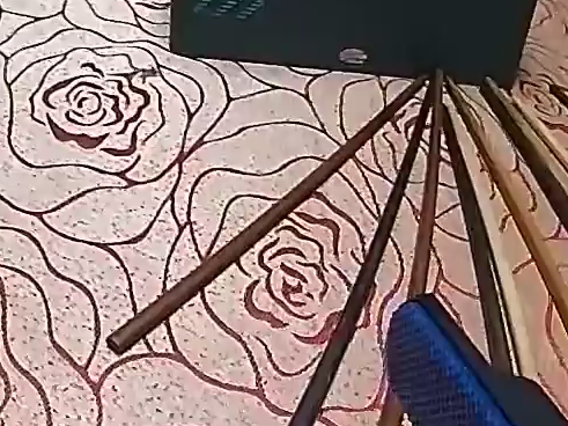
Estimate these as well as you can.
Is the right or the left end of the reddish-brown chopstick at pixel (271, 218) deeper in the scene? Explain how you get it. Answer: Ends: left (111, 348); right (423, 79)
Axis, right to left (right, down, forward): [-0.56, 0.48, -0.67]
Result: the right end
